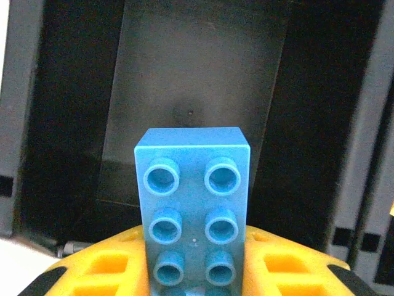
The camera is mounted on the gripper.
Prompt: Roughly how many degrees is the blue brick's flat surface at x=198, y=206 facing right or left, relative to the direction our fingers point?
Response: 1 degree left.

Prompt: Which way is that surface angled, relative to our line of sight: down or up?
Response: Down.

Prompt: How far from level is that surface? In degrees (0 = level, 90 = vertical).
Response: 10 degrees.

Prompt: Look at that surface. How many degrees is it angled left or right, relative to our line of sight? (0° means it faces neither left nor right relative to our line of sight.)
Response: 0 degrees.

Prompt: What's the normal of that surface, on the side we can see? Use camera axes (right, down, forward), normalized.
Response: (0.00, 0.28, -0.96)

